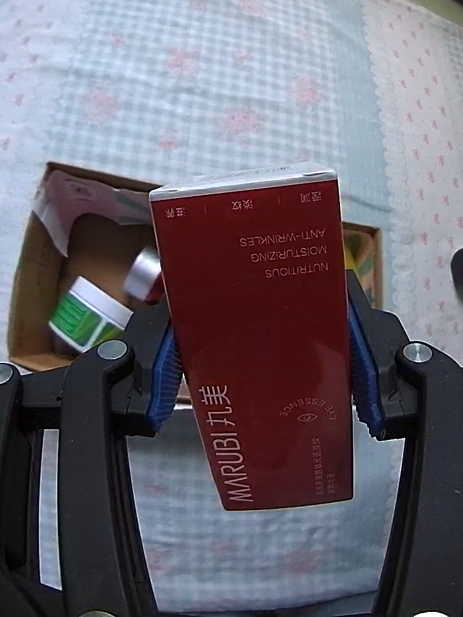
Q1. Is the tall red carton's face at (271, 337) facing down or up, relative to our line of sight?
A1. Down

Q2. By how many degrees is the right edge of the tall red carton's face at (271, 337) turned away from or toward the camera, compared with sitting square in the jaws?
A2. 0 degrees

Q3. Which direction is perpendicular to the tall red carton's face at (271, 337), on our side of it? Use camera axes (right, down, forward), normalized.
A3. (-0.07, 0.39, -0.92)

